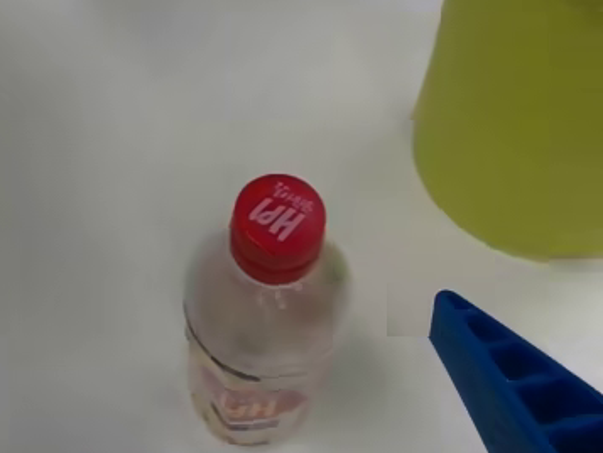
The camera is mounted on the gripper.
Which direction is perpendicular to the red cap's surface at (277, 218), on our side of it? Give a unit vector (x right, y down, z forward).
(0.11, -0.42, -0.90)

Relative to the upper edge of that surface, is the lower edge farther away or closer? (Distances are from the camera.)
closer

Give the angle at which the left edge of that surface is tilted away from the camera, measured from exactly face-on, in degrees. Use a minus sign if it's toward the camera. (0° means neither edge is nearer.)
-5

